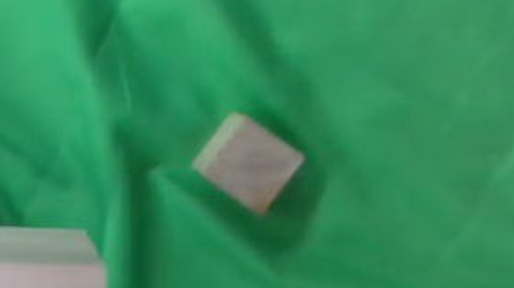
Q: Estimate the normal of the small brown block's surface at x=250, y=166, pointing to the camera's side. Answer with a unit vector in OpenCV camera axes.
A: [0.15, 0.09, -0.98]
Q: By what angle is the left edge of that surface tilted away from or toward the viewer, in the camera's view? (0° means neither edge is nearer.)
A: toward the viewer by 8°
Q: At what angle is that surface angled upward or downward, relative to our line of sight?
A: downward by 7°
